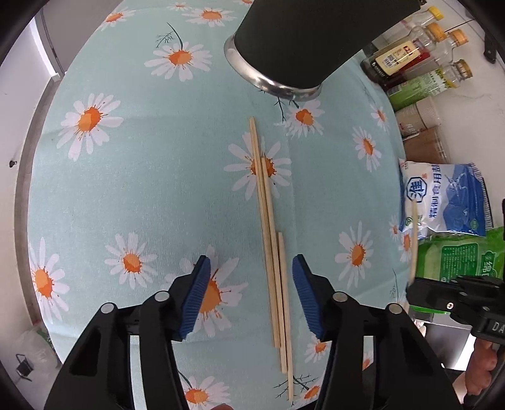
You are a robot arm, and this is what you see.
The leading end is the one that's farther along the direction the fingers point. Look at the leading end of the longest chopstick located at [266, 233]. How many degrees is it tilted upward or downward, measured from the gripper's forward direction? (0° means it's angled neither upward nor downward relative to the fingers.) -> 70° up
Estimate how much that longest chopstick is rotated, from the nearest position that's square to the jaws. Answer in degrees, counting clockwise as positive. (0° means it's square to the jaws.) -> -7
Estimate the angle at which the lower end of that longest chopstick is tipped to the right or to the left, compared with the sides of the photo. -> 6° right
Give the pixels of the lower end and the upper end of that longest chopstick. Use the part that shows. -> [277, 348] and [252, 117]
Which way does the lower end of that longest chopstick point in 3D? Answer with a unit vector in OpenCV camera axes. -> x=0.11, y=0.99, z=-0.10
